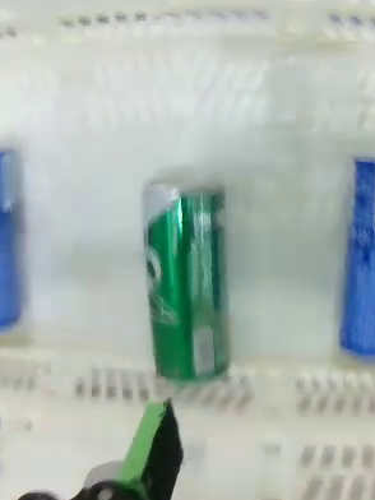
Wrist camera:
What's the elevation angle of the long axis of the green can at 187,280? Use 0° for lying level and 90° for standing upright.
1 deg
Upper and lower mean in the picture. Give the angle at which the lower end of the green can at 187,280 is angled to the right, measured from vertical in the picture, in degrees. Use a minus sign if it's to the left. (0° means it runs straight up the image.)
4
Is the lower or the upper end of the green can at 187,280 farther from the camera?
lower
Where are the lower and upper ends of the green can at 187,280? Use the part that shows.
195,381 and 182,179
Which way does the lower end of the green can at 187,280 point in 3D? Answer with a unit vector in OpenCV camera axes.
x=0.06, y=0.98, z=0.21
